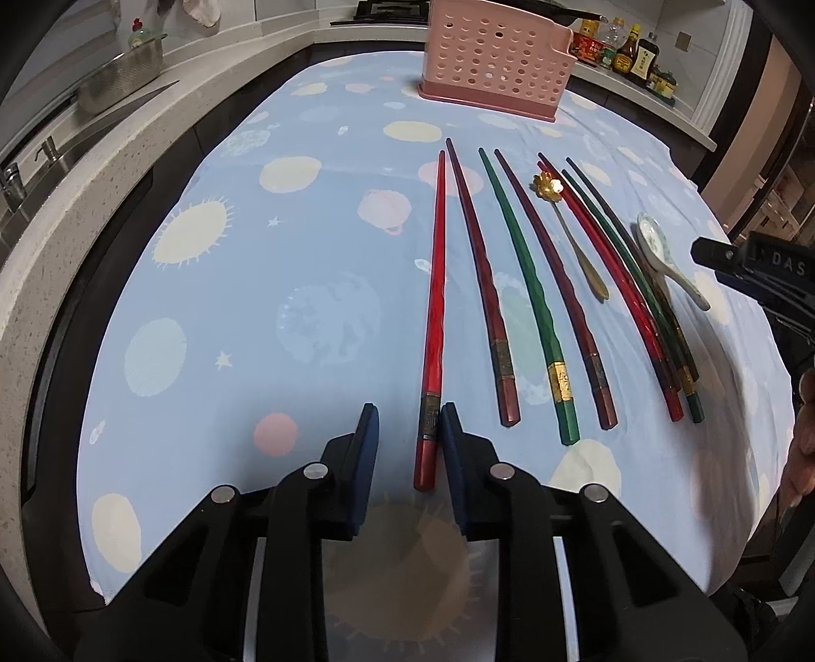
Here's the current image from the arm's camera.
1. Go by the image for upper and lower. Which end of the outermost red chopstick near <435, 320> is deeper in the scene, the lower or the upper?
upper
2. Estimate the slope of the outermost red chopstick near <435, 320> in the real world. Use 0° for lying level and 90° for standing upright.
0°
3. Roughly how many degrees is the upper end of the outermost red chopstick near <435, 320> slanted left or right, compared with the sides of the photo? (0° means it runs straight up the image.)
right by 3°
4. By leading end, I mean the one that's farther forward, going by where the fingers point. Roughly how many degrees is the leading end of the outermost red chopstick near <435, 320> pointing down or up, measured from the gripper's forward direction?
up by 46°
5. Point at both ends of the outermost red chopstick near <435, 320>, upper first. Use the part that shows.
<441, 150> and <423, 491>
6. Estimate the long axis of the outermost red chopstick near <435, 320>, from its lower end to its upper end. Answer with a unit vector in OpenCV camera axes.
x=0.09, y=-0.87, z=0.48
